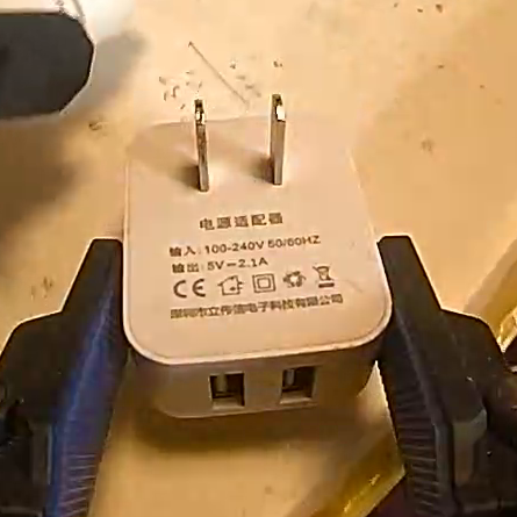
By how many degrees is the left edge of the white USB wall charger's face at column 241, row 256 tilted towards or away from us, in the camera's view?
3 deg away from us
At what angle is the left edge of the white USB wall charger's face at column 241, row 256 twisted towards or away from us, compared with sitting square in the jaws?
2 deg away from us
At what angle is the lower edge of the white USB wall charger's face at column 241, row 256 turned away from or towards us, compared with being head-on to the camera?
33 deg towards us
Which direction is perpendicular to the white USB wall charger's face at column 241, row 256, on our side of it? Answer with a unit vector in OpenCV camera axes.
x=-0.02, y=-0.55, z=-0.84
